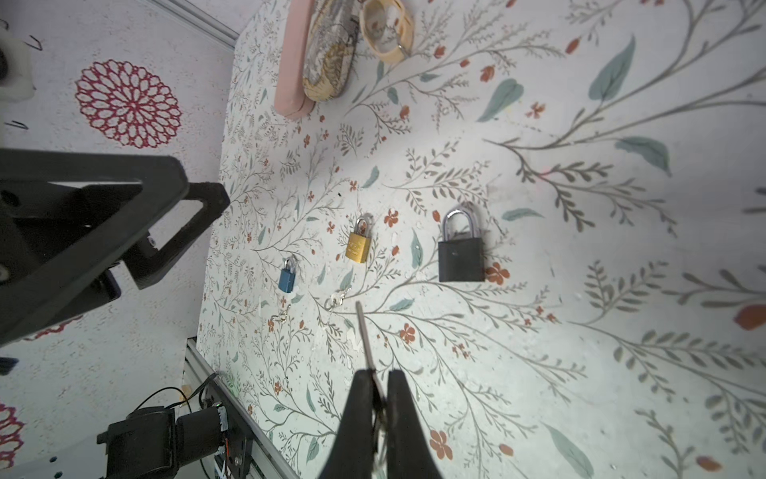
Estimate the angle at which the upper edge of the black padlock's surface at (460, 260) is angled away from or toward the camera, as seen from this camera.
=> away by 1 degree
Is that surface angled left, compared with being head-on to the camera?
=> yes
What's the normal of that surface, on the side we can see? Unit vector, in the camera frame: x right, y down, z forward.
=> (-0.62, -0.07, -0.78)
